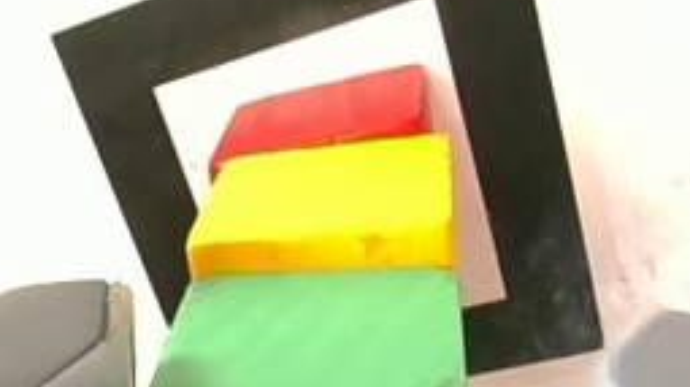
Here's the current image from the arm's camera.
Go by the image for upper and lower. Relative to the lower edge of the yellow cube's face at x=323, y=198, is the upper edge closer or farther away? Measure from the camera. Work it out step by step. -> Normal (right, down, forward): x=-0.11, y=-0.93, z=-0.35
Result: Farther away.
